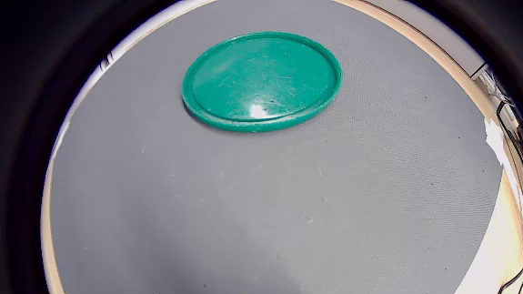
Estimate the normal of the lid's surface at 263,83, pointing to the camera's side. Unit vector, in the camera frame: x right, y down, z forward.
x=-0.03, y=-0.43, z=-0.90

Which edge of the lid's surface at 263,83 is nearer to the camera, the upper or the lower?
Lower

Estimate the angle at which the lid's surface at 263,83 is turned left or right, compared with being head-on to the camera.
1 degree left

